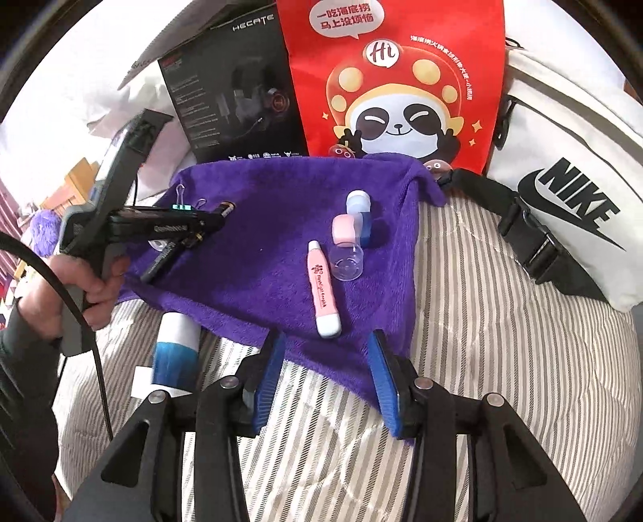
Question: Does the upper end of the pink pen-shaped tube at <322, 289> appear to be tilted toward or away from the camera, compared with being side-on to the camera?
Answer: away from the camera

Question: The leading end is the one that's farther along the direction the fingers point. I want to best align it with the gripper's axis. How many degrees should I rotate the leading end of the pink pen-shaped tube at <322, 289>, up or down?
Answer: turn it down by 38°

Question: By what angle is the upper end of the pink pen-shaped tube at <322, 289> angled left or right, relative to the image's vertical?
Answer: left by 12°

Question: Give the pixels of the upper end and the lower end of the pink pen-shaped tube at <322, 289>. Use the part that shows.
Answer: <311, 241> and <332, 338>

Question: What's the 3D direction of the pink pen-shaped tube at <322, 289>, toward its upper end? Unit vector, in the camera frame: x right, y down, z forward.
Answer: x=-0.17, y=-0.76, z=0.63

